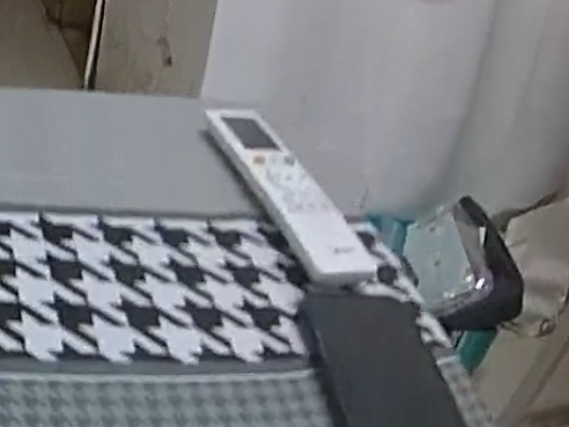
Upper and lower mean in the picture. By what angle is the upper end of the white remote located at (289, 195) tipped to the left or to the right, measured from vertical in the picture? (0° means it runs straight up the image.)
38° to the left
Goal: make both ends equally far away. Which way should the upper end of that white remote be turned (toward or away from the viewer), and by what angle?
Turn it 44° toward the viewer
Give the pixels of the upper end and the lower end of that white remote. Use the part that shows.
(212, 103) and (359, 291)
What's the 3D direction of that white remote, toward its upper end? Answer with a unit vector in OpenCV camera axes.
[-0.48, -0.57, 0.67]
